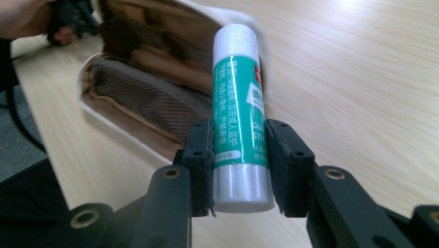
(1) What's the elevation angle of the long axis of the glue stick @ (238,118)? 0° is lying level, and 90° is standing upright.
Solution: 8°
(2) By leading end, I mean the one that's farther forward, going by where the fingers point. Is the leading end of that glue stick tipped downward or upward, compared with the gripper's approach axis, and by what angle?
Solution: 42° up
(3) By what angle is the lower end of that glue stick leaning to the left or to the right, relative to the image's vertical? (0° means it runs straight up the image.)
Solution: 4° right
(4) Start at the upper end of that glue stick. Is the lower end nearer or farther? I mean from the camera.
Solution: Nearer
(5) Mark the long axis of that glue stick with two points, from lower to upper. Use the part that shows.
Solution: (243,212) and (232,24)
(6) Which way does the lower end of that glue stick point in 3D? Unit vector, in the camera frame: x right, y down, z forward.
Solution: [0.01, 0.86, -0.51]
